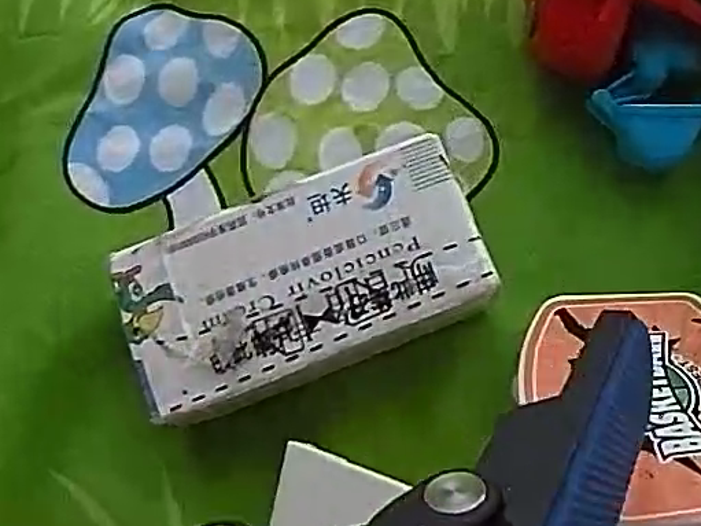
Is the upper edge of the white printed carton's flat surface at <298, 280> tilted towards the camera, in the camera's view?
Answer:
no
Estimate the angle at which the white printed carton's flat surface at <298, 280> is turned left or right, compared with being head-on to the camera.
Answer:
9 degrees left
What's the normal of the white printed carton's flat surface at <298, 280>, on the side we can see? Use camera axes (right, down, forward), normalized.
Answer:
[-0.10, -0.22, -0.97]
